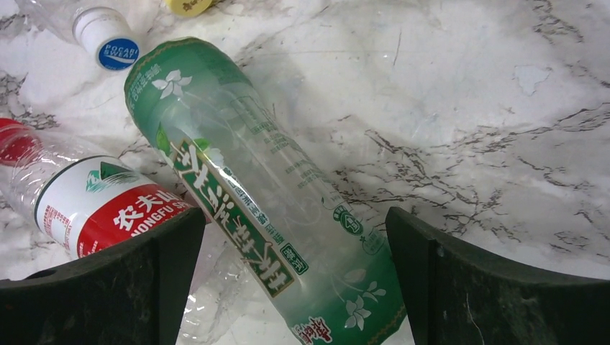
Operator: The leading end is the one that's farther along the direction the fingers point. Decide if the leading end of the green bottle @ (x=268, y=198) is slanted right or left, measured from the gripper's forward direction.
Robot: left
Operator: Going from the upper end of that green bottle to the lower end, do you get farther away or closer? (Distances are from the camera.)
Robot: closer
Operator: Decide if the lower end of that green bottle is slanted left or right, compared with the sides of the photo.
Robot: right
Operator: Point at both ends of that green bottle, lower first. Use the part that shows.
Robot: (x=382, y=343) and (x=152, y=50)
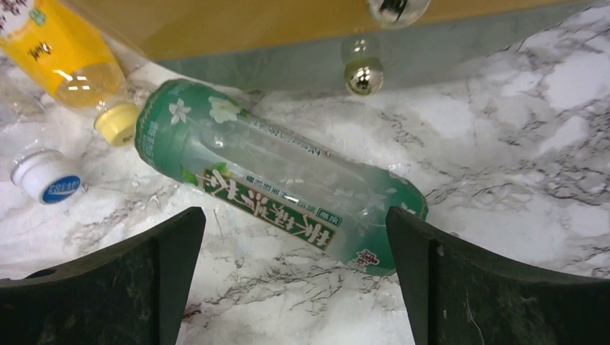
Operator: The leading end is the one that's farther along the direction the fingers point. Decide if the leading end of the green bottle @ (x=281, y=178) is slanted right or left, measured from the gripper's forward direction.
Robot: left
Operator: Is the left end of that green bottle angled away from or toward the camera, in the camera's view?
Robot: away
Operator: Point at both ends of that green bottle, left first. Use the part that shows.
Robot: (x=143, y=107) and (x=411, y=245)
